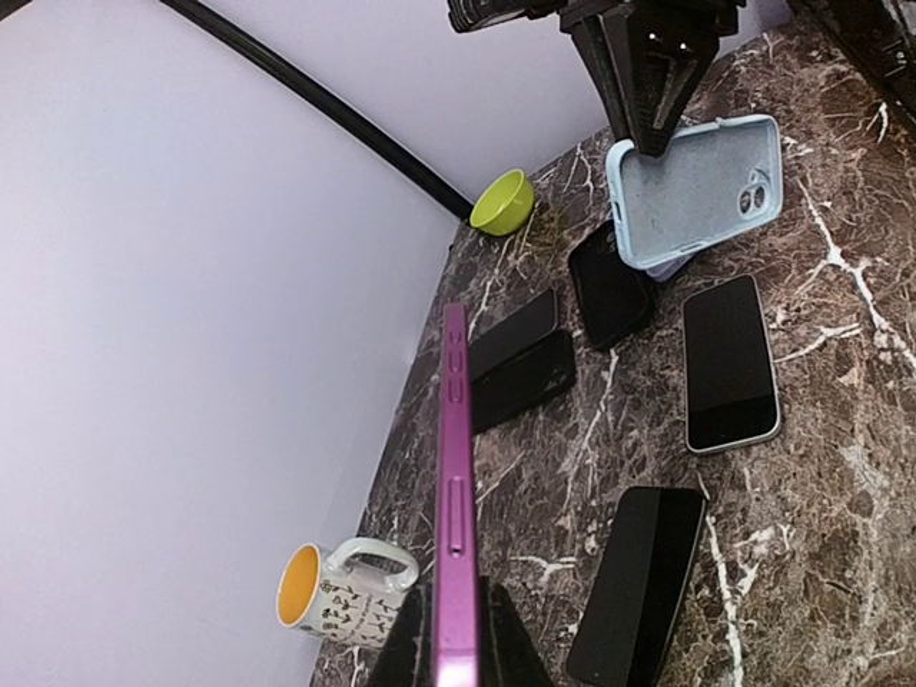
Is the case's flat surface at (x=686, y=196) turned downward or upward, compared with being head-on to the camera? Down
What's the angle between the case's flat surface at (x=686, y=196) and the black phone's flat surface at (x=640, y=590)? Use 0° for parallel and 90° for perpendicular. 89°
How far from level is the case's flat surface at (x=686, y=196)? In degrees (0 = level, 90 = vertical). 89°
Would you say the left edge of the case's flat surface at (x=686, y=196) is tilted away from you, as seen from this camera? No
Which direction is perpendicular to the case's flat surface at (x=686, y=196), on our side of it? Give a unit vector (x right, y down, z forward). [0.28, 0.39, -0.87]
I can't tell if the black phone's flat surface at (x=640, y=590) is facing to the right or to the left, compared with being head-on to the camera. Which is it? Left
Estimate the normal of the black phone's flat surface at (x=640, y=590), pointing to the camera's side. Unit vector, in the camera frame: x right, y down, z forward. [-0.73, -0.52, -0.45]
